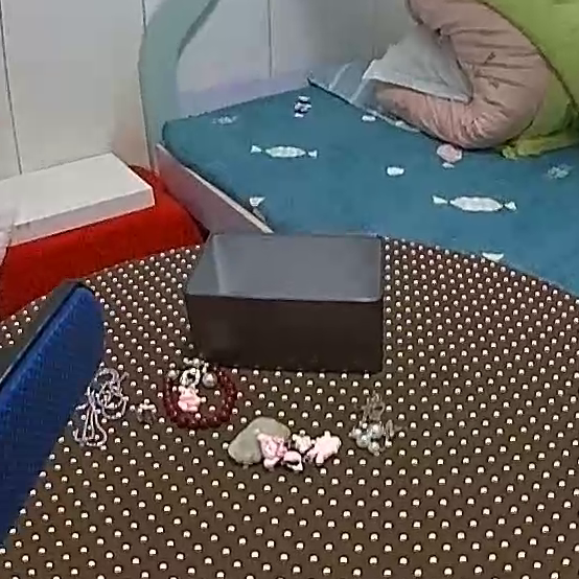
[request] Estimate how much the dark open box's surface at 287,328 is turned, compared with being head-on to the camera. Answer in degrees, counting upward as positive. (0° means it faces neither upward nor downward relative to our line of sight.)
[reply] -38
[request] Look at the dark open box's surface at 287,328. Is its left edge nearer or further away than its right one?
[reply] Further away
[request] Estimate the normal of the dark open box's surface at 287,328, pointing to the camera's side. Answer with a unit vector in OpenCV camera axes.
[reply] x=-0.13, y=0.56, z=-0.82
